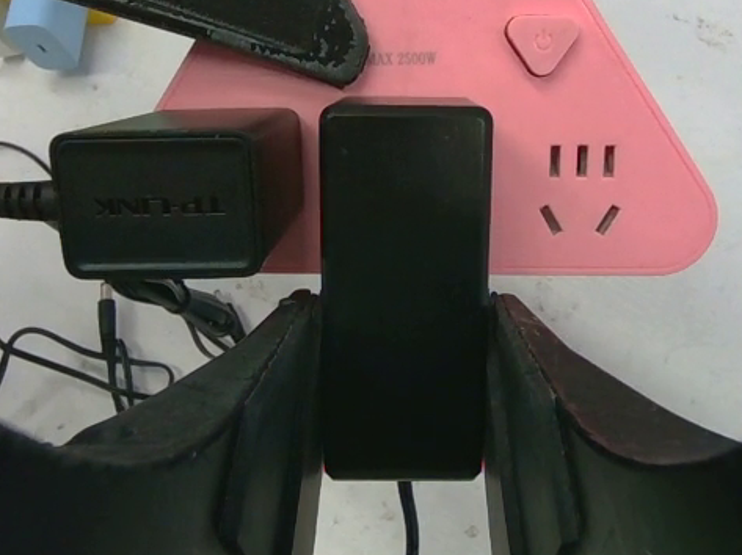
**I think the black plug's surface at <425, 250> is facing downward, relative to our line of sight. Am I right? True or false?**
True

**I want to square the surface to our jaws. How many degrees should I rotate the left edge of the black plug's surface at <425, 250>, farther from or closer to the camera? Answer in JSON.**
{"turn": "farther", "degrees": 2}

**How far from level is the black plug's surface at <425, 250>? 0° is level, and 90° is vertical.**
35°

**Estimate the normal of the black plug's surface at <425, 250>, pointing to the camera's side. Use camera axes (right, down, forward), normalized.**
x=-0.03, y=0.22, z=-0.98

